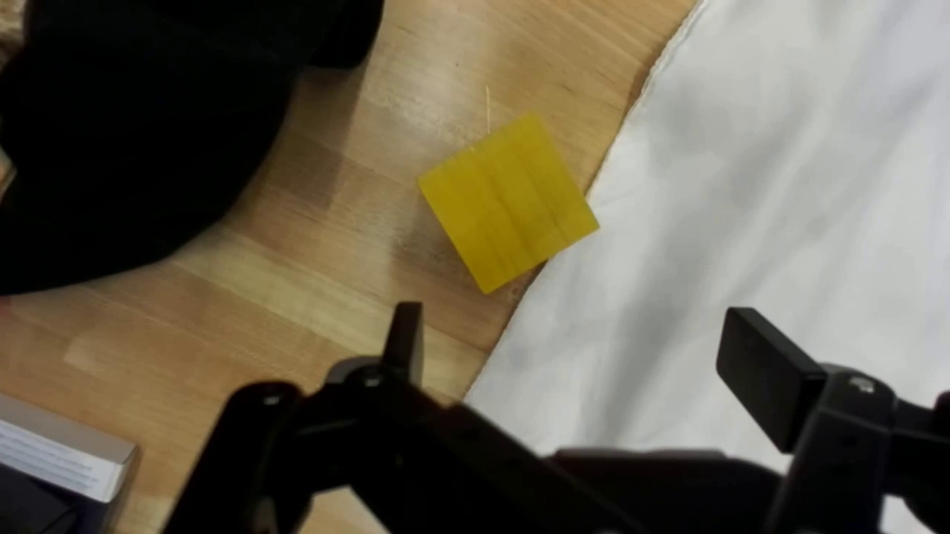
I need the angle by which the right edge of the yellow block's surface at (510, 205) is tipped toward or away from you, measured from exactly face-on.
7° away from me
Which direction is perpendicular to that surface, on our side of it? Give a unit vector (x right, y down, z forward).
[0.06, 0.16, -0.99]
